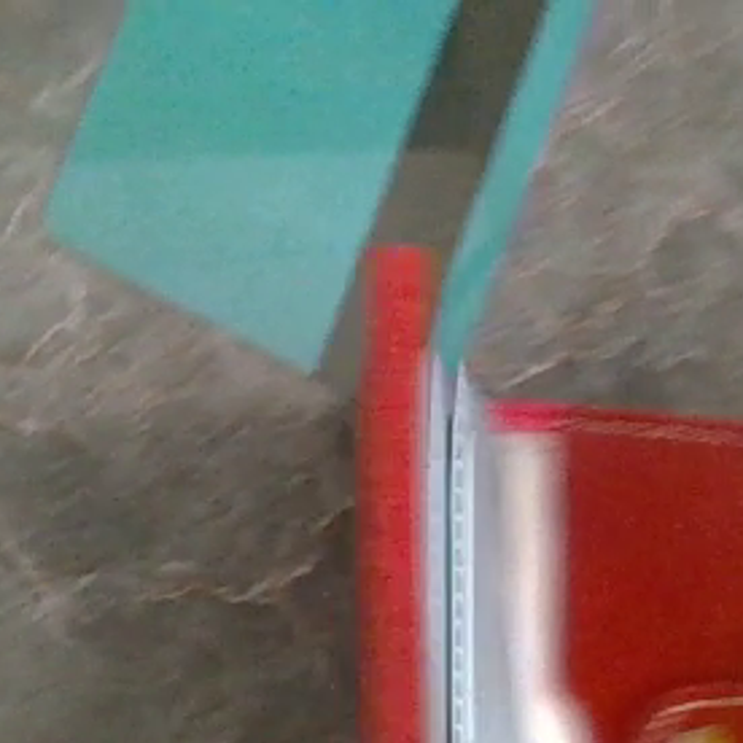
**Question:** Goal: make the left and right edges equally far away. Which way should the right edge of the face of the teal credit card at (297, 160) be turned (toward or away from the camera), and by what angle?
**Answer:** Turn it toward the camera by 22 degrees

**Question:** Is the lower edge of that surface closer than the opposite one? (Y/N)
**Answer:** Y

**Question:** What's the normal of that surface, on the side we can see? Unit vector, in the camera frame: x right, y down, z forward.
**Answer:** (0.41, -0.13, -0.90)

